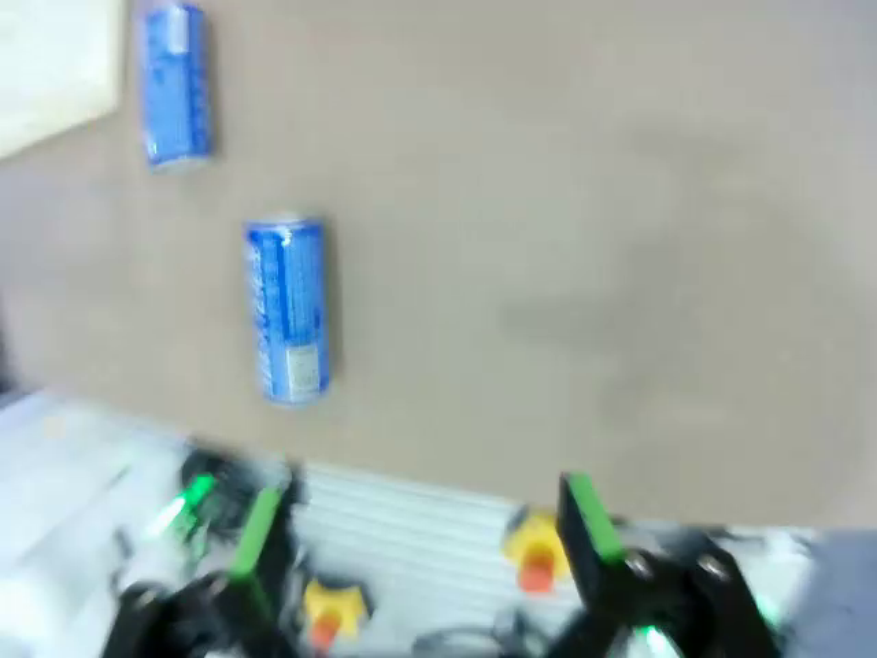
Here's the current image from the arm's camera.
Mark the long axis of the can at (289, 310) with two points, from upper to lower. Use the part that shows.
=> (282, 217) and (298, 404)
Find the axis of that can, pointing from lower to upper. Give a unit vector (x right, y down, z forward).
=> (0.00, -0.95, -0.31)
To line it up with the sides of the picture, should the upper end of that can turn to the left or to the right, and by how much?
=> turn it to the right by 5 degrees
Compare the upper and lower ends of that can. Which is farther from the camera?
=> the lower end
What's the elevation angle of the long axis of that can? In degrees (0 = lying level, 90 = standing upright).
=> 0 degrees
